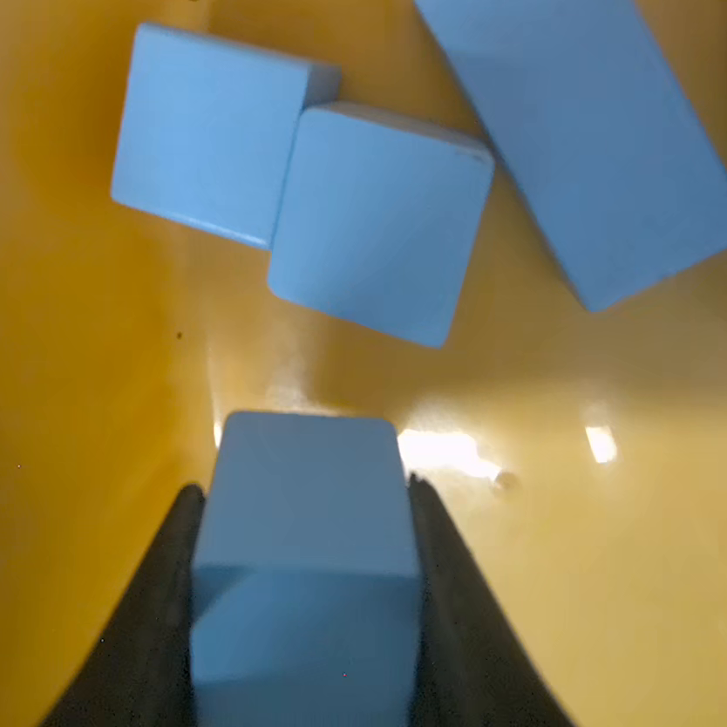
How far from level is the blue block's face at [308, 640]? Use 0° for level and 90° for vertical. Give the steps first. Normal (right, down, forward): (0.09, 0.36, -0.93)
Up: (-0.15, 0.40, -0.90)
Result: 14°.
